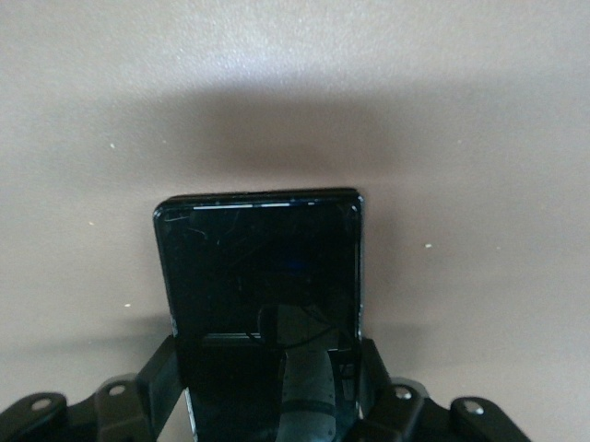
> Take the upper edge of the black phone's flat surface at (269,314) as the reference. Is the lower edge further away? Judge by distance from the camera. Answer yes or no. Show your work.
Normal (right, down, forward): x=-0.02, y=0.24, z=-0.97
Result: yes
